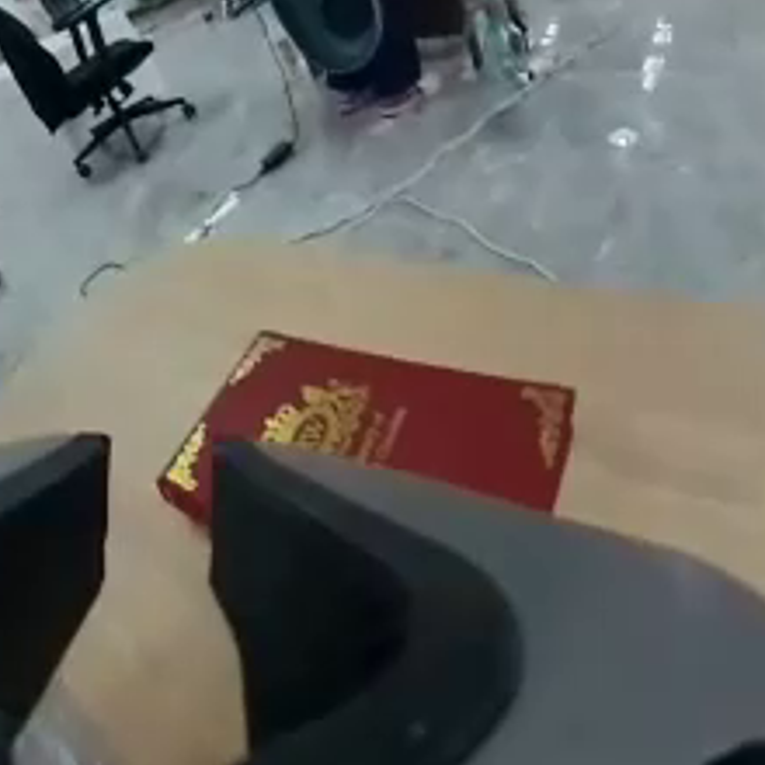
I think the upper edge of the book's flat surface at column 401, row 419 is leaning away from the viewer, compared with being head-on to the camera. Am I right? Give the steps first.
Normal (right, down, forward): [-0.22, -0.55, -0.80]
Result: yes
